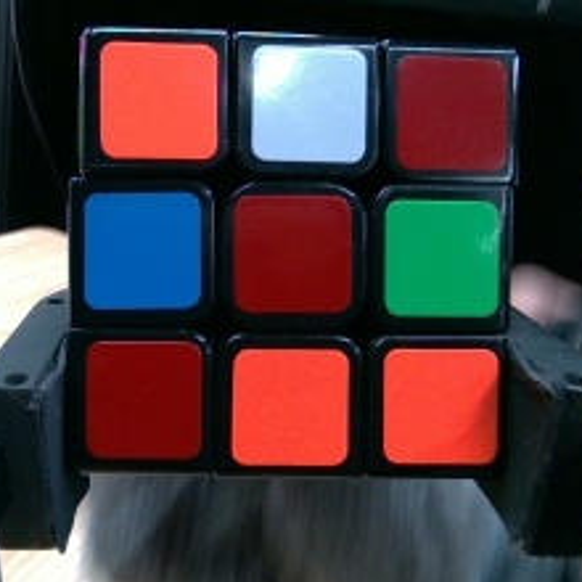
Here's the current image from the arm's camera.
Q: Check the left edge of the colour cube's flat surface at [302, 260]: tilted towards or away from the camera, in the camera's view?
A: Towards the camera
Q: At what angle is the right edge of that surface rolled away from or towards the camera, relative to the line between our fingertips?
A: 0°
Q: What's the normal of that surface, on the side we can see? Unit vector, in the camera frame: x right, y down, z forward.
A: [0.14, 0.03, -0.99]
